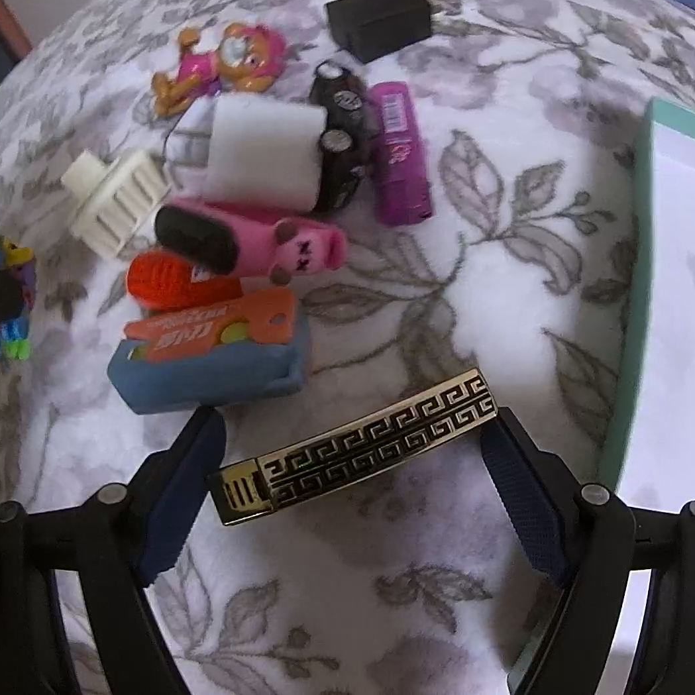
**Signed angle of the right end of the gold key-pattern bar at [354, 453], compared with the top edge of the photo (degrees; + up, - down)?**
23

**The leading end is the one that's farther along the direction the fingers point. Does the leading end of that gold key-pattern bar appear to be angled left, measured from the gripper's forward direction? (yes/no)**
no

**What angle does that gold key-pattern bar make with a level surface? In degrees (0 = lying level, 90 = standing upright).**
10°

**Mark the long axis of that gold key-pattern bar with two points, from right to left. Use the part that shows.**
[488, 389] and [215, 504]

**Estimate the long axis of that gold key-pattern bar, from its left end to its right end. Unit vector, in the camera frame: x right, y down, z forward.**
x=0.92, y=-0.37, z=0.13

